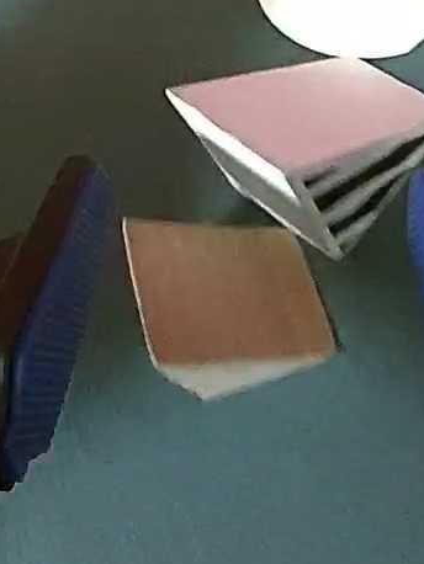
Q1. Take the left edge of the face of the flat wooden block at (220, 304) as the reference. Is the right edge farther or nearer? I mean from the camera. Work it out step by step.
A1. Normal (right, down, forward): [0.35, -0.45, -0.82]
Result: farther

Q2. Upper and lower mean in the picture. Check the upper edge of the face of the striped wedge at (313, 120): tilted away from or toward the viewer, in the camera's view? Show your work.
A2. Normal (right, down, forward): [0.10, -0.73, -0.68]
Result: away from the viewer

